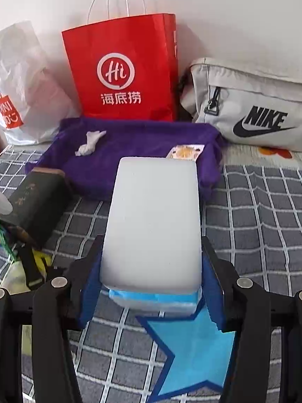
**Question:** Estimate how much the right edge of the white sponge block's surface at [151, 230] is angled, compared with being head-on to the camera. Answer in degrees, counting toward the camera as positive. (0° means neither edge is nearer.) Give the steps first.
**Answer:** Normal (right, down, forward): [-0.05, -0.55, -0.83]
Result: 3

